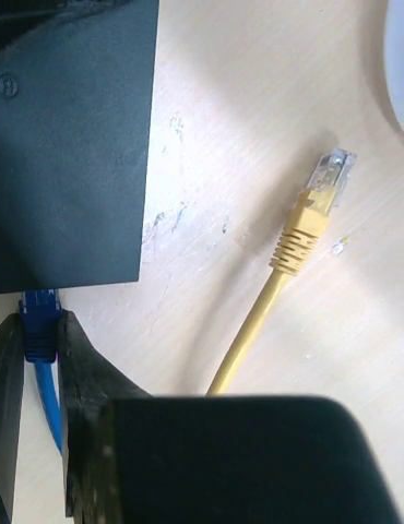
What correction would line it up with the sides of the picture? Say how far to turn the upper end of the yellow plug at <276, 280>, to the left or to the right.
Turn it to the left by 28°.

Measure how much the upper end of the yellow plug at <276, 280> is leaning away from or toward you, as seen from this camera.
Toward me by 8°.

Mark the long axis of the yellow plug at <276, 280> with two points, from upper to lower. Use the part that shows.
<346, 151> and <213, 397>

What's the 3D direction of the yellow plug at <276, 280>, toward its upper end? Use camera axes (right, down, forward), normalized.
(0.41, -0.90, -0.15)

